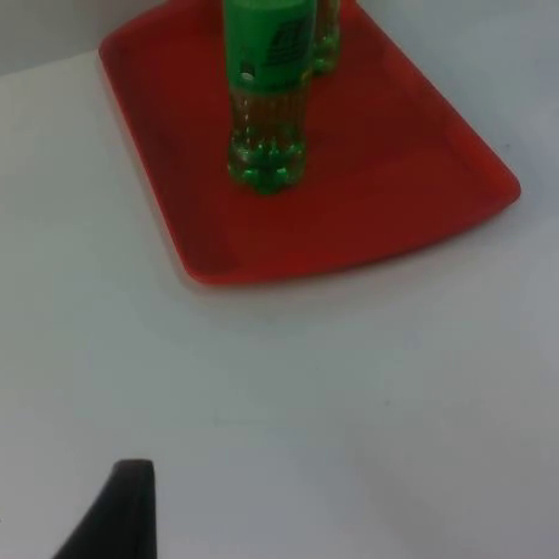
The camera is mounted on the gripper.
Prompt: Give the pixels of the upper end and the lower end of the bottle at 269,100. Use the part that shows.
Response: 273,0 and 265,193

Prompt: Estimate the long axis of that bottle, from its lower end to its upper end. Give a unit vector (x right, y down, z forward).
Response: [0.04, -0.56, -0.83]

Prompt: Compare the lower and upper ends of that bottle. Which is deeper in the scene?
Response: The lower end

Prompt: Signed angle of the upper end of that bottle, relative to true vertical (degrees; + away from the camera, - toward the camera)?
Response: -7

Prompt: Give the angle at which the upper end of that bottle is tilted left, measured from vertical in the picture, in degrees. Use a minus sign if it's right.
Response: -3

